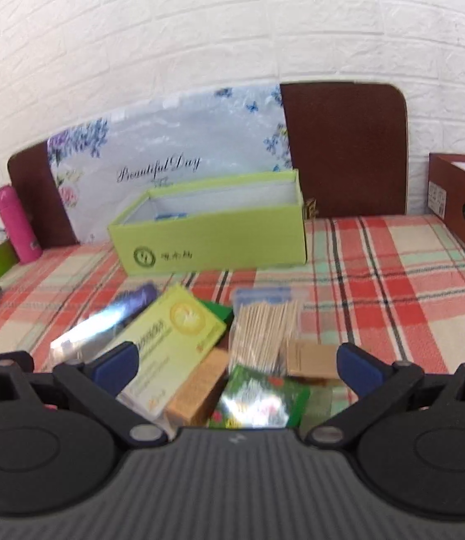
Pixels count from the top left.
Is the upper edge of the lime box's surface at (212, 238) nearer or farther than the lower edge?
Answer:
Nearer
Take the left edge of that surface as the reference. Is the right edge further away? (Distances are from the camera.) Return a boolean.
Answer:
False
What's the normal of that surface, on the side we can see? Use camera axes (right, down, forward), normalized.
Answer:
x=-0.14, y=0.59, z=-0.79
